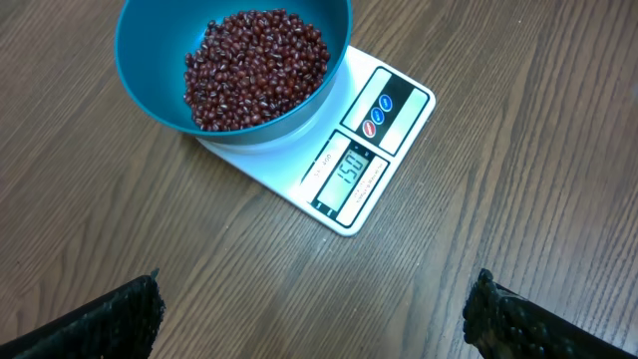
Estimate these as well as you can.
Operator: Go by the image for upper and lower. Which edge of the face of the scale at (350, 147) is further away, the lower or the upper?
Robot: Upper.
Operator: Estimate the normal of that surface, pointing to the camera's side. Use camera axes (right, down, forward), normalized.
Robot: (-0.02, -0.20, -0.98)
